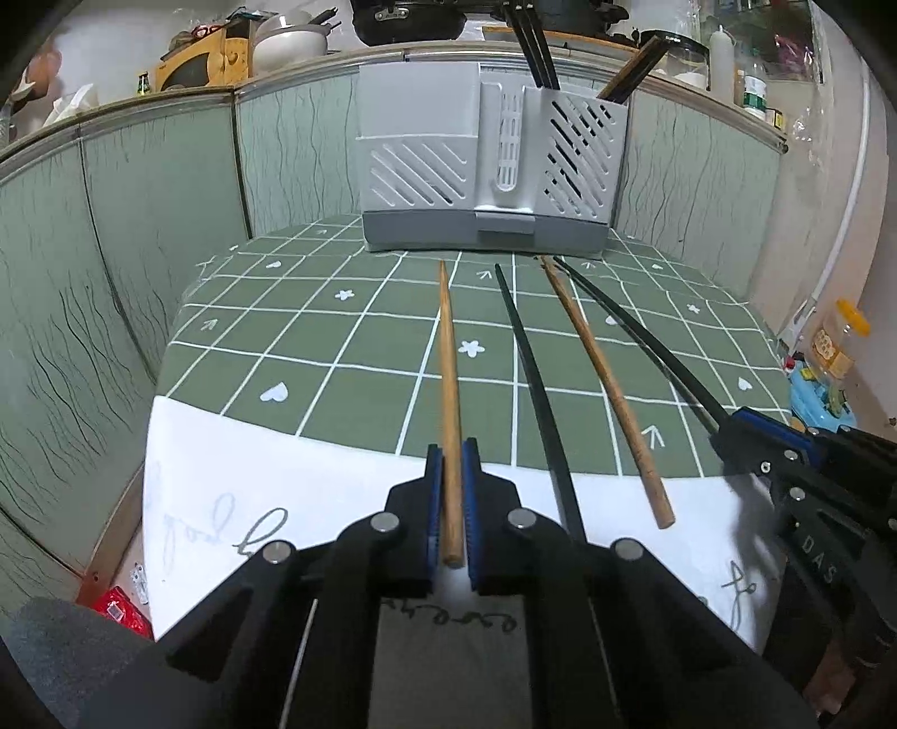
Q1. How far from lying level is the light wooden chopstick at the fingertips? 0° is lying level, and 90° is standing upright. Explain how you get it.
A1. Ends: upper [444, 260]; lower [456, 567]
Axis, lower to upper (right, down, forward): x=-0.02, y=-0.62, z=0.79
Up: x=0.02, y=-0.76, z=-0.64
Result: 2°

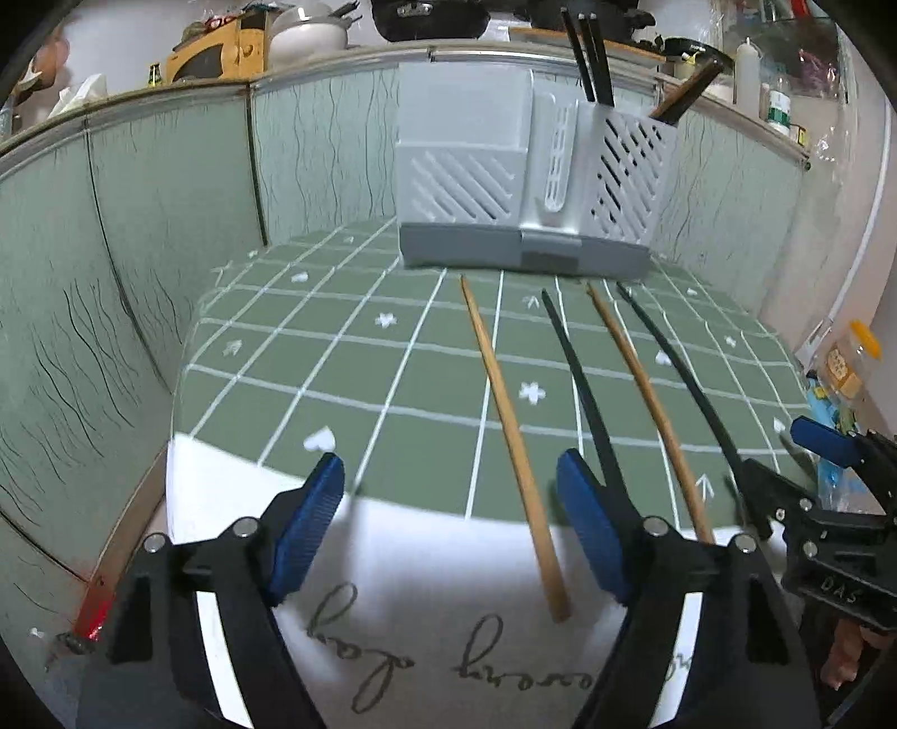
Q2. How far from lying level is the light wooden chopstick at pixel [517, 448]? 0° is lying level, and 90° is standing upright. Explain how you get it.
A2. Ends: upper [462, 276]; lower [562, 621]
Axis, lower to upper (right, down, forward): x=-0.12, y=-0.66, z=0.74
Up: x=0.03, y=-0.76, z=-0.65
Result: 1°

